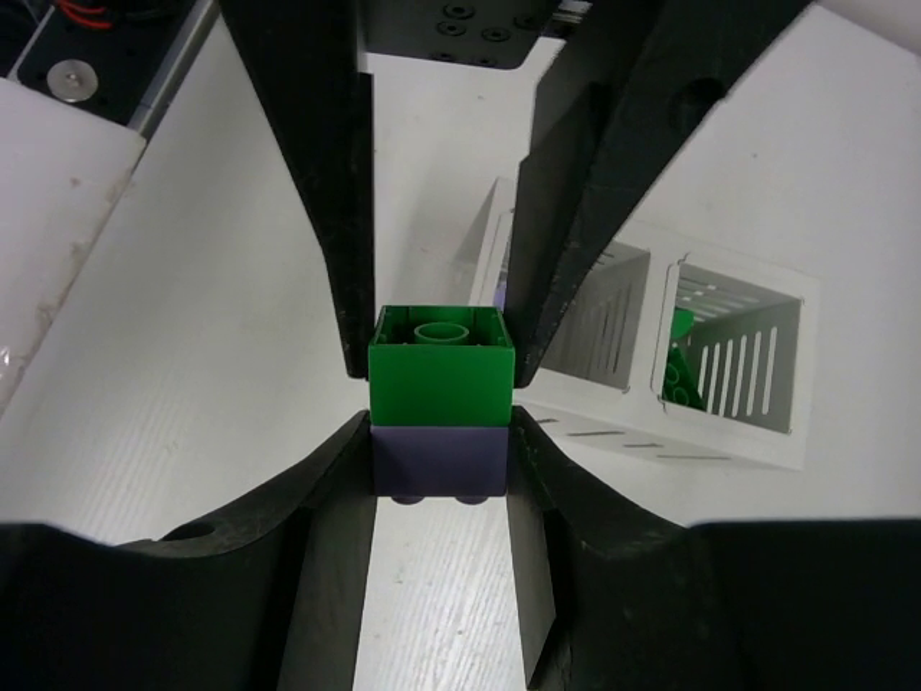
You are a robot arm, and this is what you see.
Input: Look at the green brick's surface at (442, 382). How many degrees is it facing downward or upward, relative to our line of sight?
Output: down by 22 degrees
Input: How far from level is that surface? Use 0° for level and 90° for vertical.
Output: 31 degrees
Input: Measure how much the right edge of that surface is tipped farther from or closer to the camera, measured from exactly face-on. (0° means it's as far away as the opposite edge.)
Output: 0 degrees
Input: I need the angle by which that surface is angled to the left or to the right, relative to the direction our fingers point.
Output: right by 2 degrees
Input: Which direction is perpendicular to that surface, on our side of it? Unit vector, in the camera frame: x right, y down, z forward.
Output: (0.03, 0.32, -0.95)
